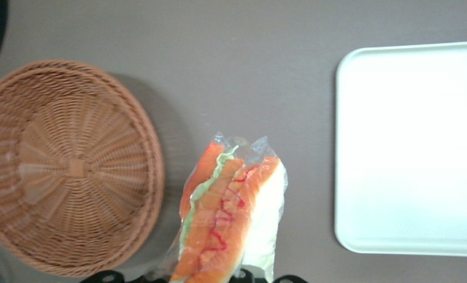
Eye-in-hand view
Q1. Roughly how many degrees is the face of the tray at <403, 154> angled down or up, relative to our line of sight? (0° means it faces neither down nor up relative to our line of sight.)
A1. Down by 4°

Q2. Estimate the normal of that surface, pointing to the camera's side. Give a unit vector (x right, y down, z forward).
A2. [-0.14, 0.02, -0.99]

